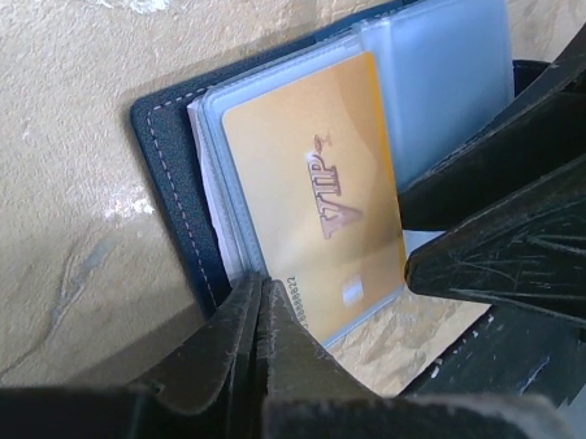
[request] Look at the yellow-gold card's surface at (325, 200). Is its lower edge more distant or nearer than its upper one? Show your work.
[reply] Normal (right, down, forward): x=0.58, y=0.25, z=-0.77
Result: more distant
